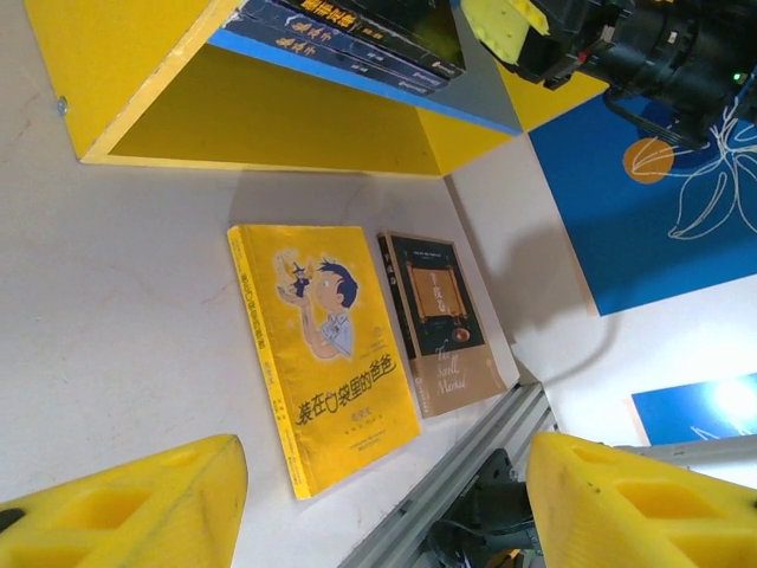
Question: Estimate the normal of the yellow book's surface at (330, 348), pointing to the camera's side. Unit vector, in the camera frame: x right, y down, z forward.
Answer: [0.71, -0.31, -0.63]

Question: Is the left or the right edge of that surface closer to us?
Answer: Left

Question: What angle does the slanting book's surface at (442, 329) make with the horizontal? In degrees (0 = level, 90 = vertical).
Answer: 4 degrees

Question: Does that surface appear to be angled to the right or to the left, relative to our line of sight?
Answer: Right

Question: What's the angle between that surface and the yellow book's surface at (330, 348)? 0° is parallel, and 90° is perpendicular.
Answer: 1 degree

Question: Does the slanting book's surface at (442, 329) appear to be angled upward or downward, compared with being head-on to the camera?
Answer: Up

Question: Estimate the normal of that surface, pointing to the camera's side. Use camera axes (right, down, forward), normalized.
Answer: [0.71, -0.33, -0.63]

